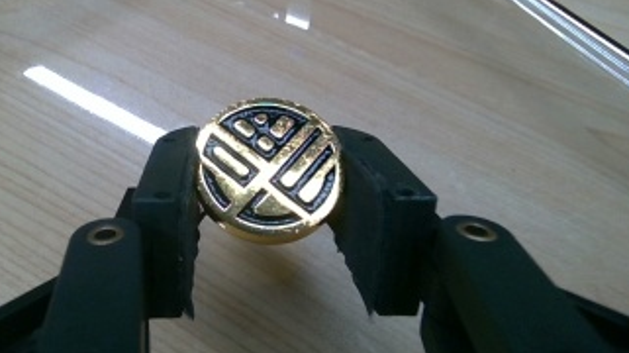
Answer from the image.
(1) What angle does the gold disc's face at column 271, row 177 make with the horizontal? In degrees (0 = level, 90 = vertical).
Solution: 6 degrees.
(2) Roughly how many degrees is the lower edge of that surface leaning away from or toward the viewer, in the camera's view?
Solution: Toward by 22 degrees.
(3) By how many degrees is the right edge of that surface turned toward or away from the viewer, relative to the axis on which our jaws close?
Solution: Toward by 6 degrees.
